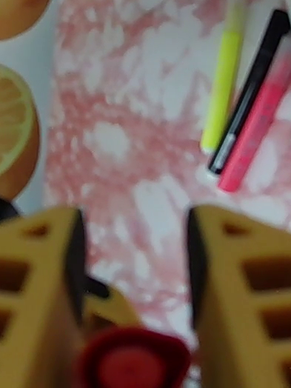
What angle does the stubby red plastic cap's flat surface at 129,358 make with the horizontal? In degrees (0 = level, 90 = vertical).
57 degrees
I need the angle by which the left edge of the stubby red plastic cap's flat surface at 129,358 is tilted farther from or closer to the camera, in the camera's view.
4 degrees farther from the camera
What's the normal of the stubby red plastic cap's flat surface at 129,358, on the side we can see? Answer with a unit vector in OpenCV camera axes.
(-0.02, 0.02, -1.00)
